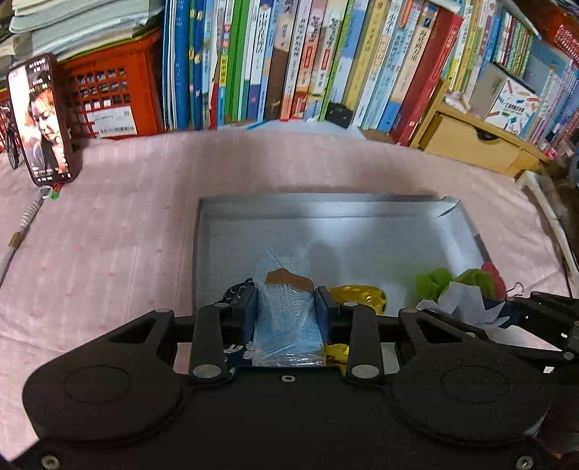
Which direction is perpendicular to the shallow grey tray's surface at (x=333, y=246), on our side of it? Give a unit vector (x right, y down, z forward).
[0.17, -0.50, -0.85]
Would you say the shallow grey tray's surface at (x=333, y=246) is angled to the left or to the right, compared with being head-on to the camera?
Right
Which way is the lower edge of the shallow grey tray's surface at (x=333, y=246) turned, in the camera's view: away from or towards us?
Towards
